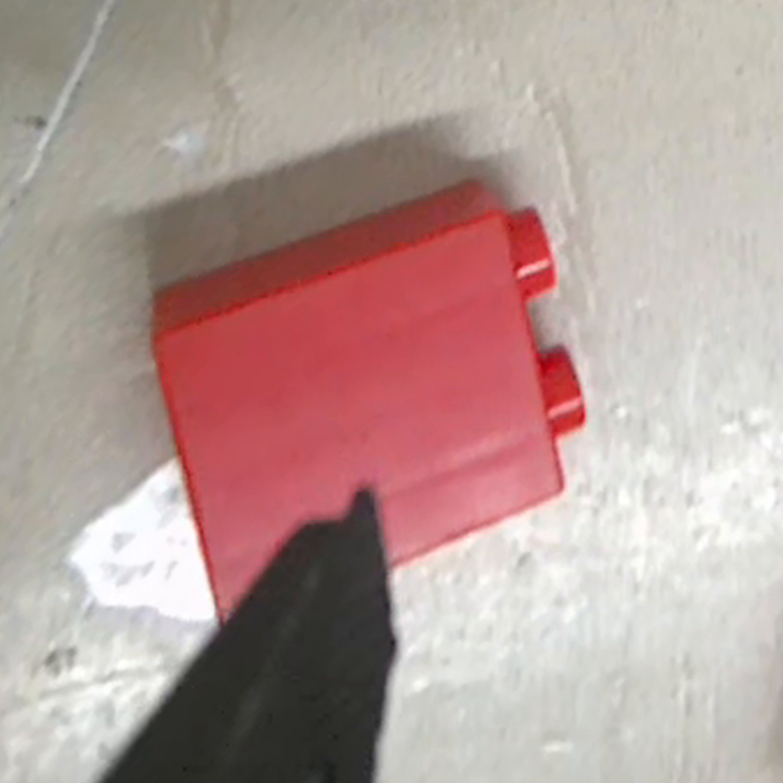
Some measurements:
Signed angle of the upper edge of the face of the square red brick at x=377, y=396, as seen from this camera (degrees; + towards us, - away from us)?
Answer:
20
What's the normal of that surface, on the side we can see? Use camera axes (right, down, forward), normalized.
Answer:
[0.14, 0.34, -0.93]
